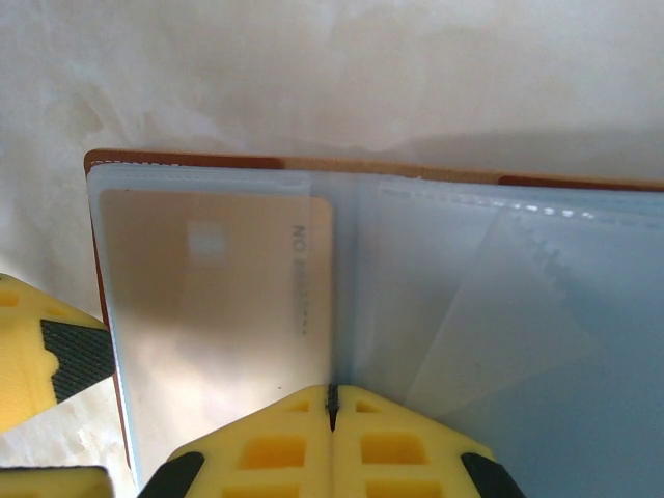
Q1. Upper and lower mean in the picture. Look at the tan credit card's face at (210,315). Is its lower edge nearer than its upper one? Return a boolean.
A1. false

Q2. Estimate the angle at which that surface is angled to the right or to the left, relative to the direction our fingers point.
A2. 17° left

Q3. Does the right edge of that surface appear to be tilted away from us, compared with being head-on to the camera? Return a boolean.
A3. false

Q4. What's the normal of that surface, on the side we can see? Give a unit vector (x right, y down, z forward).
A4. (-0.29, 0.24, -0.93)

